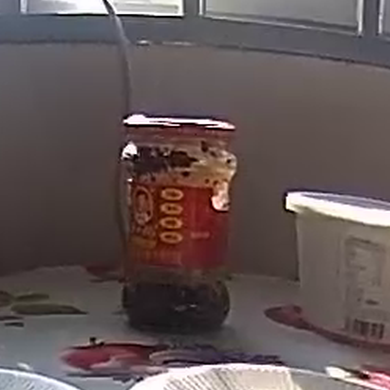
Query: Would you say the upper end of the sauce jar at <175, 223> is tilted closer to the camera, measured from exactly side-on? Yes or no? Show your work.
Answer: Ends: upper <174, 116>; lower <176, 332>
Axis, lower to upper (right, down, forward): [0.02, -0.99, -0.11]
Result: yes
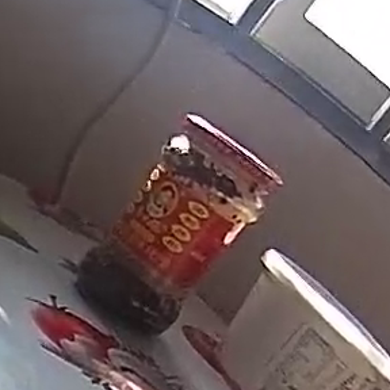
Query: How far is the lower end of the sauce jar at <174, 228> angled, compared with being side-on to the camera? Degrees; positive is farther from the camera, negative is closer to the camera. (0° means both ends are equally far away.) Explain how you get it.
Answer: Ends: lower <108, 314>; upper <239, 143>
Axis, upper to lower (right, down, forward): [-0.60, 0.80, 0.10]
Result: 9
